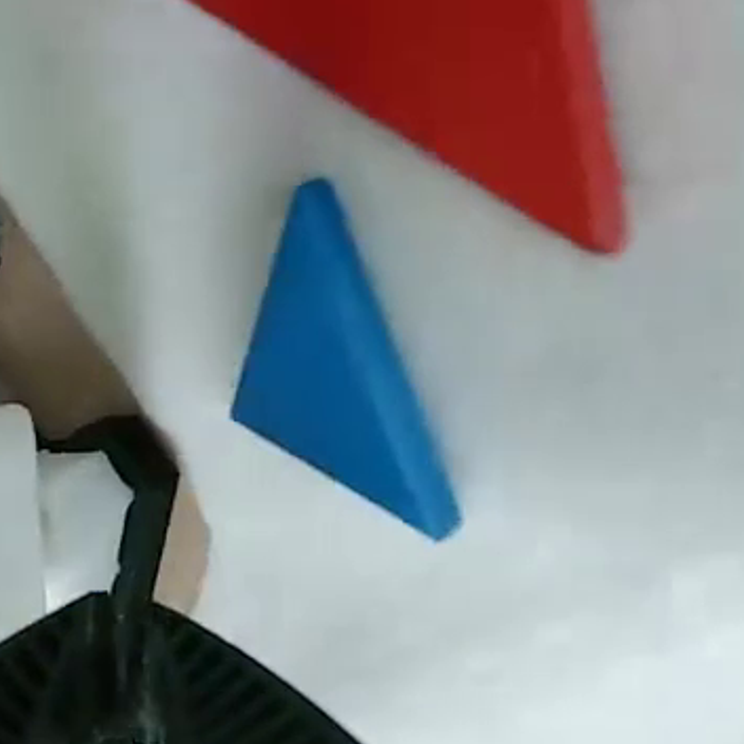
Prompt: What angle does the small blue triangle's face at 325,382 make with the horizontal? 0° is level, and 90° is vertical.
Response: 5 deg

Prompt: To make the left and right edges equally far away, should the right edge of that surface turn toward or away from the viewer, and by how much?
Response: turn it 35 deg away from the viewer

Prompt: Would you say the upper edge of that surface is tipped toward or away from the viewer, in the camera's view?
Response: toward

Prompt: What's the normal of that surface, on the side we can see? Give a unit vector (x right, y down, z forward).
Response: [-0.52, 0.25, -0.82]

